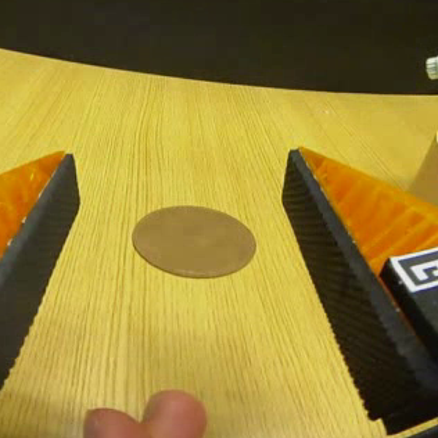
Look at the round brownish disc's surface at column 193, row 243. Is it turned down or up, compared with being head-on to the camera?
up

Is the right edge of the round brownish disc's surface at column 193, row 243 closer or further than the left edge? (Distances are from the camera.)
further

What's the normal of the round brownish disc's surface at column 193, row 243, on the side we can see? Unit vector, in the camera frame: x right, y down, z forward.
x=0.19, y=-0.72, z=-0.67

